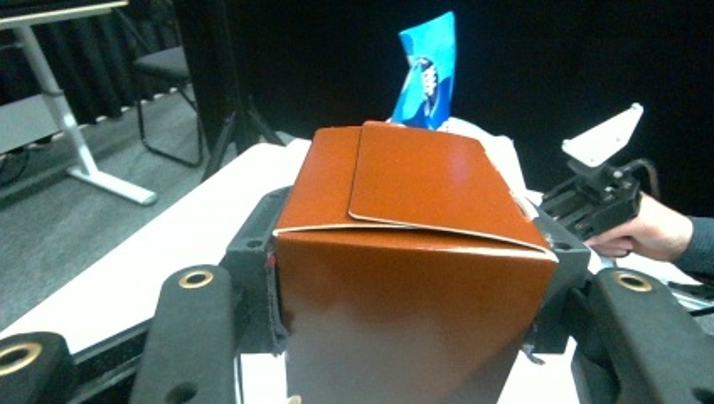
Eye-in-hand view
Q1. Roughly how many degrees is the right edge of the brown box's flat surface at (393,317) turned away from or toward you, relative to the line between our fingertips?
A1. Toward by 2°.

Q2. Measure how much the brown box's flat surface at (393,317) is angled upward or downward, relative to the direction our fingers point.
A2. Down by 10°.

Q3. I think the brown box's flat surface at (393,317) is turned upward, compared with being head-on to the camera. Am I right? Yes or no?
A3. No.

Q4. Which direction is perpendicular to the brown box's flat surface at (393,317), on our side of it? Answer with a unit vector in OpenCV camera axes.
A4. (-0.04, 0.46, -0.89)

